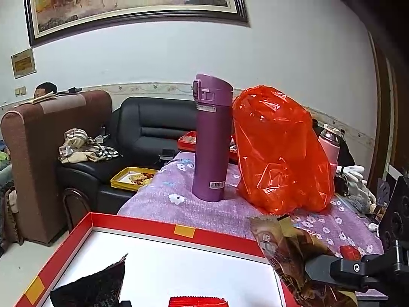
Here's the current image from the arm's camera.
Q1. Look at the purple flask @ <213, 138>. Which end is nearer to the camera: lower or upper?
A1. Upper

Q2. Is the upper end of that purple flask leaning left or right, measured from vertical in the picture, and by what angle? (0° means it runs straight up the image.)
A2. 4° right

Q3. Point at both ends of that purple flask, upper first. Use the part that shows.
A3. <215, 74> and <206, 201>

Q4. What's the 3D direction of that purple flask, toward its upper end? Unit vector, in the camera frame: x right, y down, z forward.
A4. [0.11, -0.96, -0.25]

